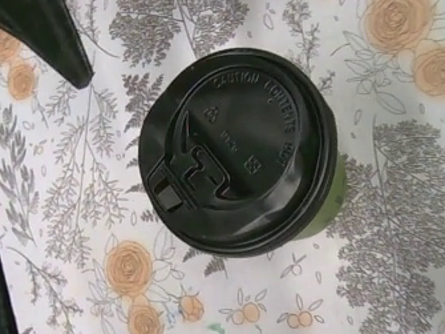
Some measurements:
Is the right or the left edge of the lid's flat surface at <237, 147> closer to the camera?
Right
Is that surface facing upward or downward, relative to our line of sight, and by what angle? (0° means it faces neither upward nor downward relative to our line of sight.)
19° up
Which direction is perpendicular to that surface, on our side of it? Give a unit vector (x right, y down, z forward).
[-0.37, -0.27, -0.89]
